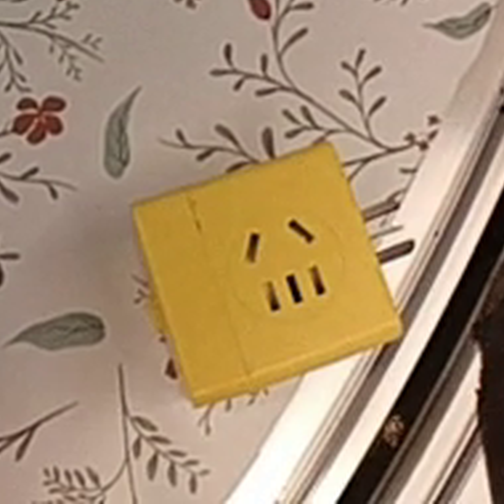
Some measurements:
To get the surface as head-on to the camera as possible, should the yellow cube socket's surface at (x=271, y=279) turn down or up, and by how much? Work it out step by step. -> Normal (right, down, forward): [0.09, -0.11, -0.99]
Result: Turn it 5° down.
